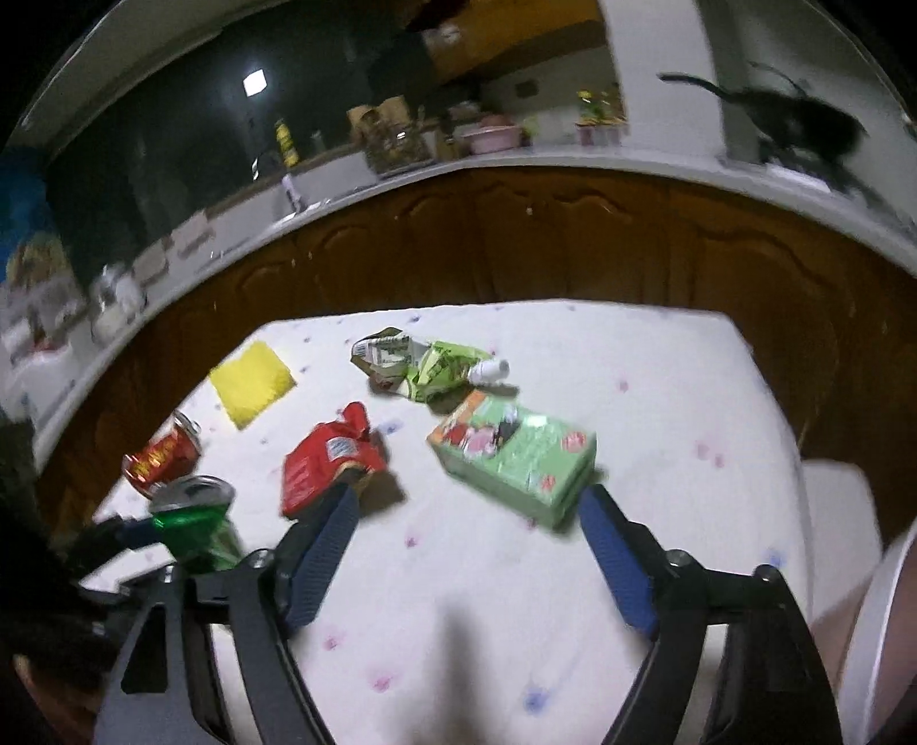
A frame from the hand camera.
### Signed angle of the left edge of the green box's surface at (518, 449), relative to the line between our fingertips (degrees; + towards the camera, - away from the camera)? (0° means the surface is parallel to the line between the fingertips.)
-14

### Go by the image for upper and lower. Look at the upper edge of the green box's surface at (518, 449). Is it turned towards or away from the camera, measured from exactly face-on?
away from the camera

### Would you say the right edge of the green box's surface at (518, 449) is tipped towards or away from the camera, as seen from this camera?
towards the camera

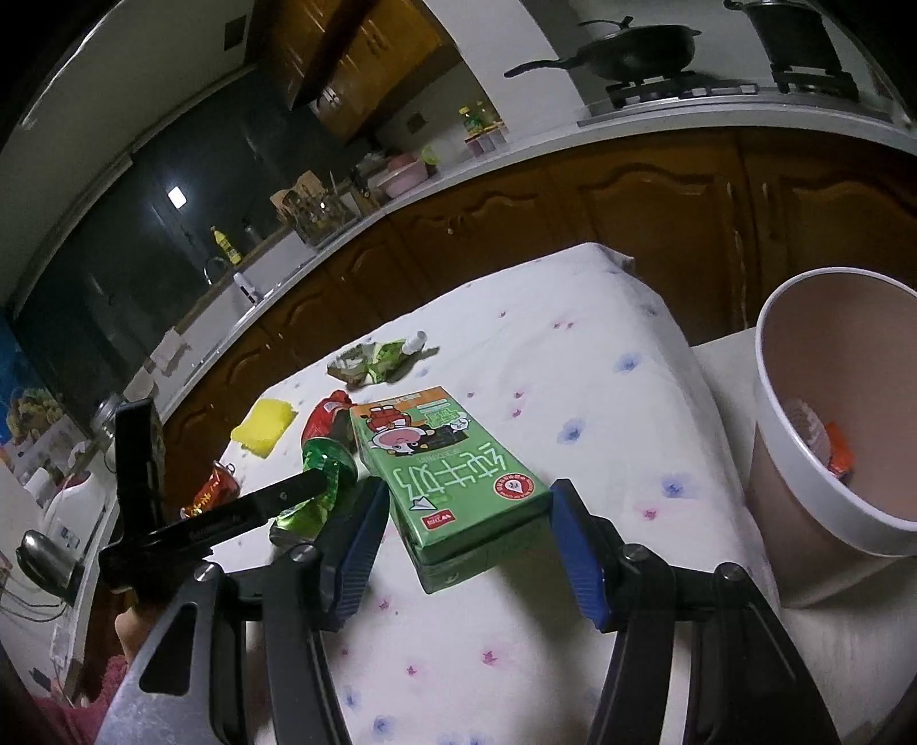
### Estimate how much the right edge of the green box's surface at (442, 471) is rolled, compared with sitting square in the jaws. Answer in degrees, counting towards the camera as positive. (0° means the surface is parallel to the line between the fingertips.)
-1

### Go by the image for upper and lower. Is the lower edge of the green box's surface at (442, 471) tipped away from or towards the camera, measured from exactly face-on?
towards the camera

